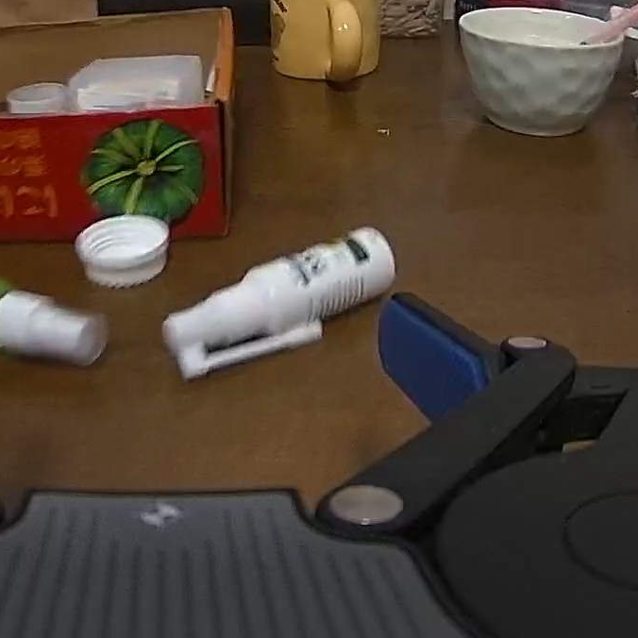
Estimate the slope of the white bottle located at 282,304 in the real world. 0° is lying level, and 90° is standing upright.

8°

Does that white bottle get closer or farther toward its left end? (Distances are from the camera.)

Closer

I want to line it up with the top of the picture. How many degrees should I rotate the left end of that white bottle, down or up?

Turn it up by 25°

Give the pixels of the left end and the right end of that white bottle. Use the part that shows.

170,354 and 392,251

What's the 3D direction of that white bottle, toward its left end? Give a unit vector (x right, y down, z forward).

x=-0.85, y=0.41, z=-0.33

